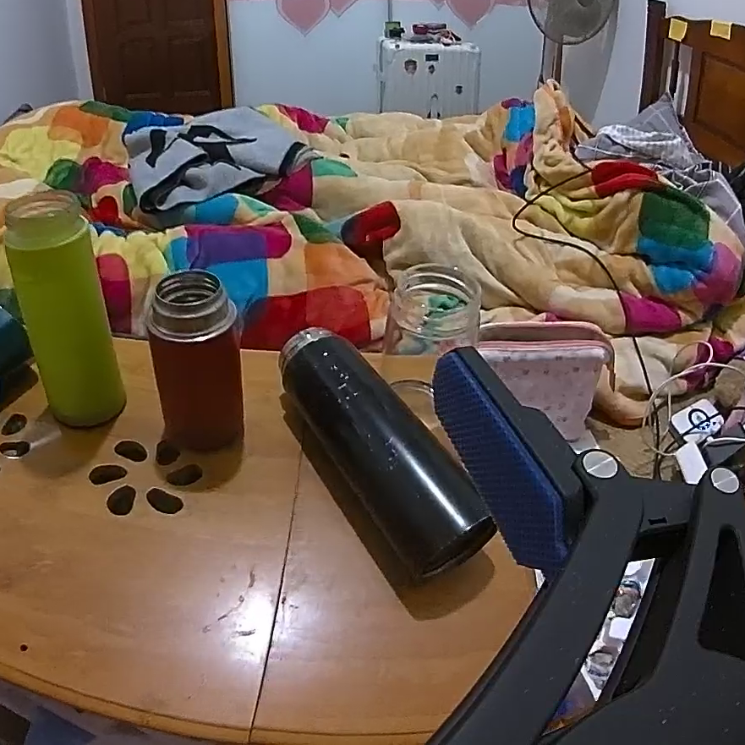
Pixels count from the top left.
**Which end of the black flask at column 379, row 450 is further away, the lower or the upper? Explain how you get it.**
Ends: lower column 463, row 562; upper column 293, row 336
Axis, upper to lower (right, down, forward): [0.53, 0.60, -0.60]
Result: Upper

